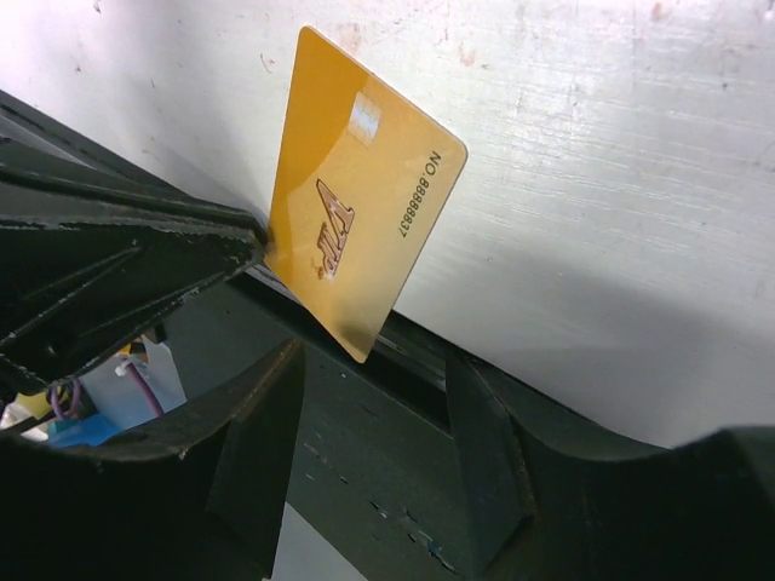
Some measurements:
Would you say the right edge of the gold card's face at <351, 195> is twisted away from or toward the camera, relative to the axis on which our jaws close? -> toward
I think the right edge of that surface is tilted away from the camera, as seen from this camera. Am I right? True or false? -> false
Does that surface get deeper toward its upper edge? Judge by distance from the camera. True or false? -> false
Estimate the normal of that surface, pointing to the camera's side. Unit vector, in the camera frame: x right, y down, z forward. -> [-0.67, 0.41, -0.63]
